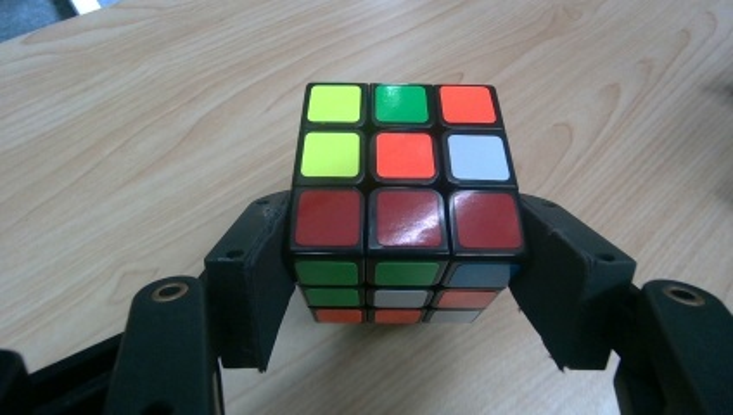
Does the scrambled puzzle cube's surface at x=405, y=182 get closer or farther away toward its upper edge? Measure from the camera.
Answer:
farther away
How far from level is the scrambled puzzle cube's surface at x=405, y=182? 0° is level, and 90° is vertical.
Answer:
4 deg
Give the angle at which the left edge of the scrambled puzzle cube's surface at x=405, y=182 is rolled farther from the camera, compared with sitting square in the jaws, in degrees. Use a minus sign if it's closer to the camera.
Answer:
0
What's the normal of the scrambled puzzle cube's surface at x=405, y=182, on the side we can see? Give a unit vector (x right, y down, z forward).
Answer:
[0.00, -0.44, -0.90]
